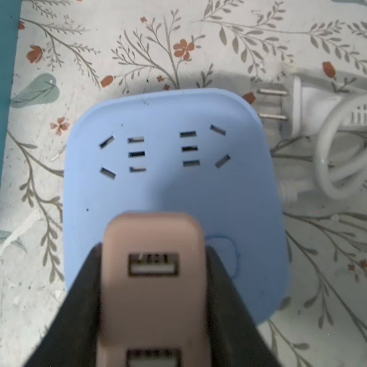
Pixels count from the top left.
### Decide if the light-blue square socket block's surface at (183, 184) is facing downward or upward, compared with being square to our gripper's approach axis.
Up

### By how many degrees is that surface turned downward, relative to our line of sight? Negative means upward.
-1

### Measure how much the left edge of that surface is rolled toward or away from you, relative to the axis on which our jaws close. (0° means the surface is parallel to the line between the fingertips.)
Away by 6°

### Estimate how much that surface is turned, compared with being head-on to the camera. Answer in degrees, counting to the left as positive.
0

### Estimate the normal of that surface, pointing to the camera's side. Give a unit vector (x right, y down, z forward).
x=0.00, y=-0.02, z=-1.00

